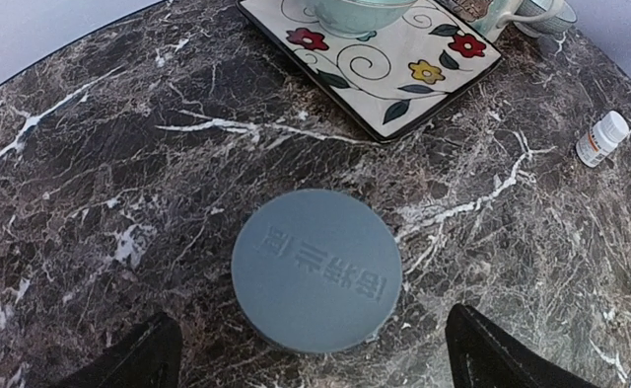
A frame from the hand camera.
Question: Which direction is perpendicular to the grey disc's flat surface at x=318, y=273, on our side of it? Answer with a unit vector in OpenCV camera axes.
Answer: [0.11, -0.44, -0.89]

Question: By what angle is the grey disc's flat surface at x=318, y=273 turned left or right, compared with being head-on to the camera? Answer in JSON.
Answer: {"direction": "right", "degrees": 7}

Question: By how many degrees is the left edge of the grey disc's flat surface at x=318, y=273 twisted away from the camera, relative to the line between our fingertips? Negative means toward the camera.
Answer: -6

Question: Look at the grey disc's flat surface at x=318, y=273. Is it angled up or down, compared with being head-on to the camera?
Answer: Up

